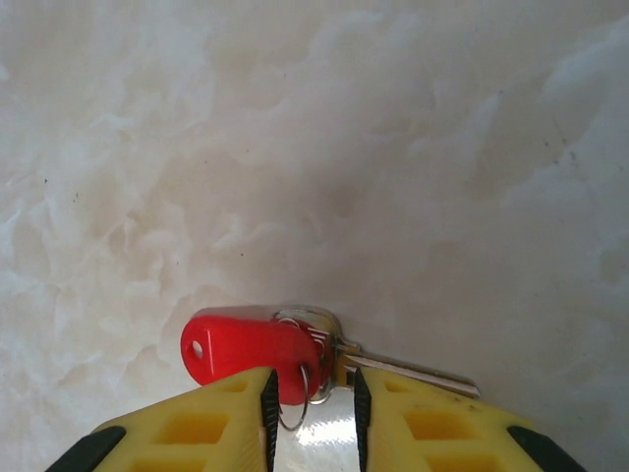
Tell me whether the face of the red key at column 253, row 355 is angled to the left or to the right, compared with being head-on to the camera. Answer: to the left
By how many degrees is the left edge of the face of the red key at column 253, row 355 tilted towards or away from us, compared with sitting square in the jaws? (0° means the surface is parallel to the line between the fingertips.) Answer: away from us by 27°
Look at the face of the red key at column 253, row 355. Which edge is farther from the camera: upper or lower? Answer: the lower edge
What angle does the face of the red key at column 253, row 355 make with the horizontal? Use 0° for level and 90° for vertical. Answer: 3°
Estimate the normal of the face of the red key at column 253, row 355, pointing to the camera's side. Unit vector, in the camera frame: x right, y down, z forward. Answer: [-0.46, 0.11, -0.88]
